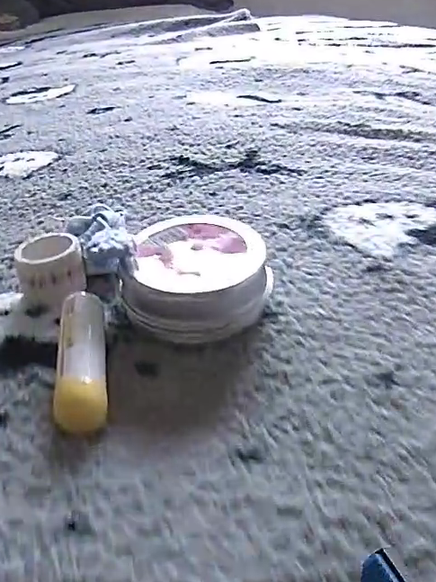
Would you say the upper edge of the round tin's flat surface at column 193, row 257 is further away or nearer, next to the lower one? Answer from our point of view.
further away

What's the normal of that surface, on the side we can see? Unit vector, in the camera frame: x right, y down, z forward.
(-0.04, -0.79, -0.61)

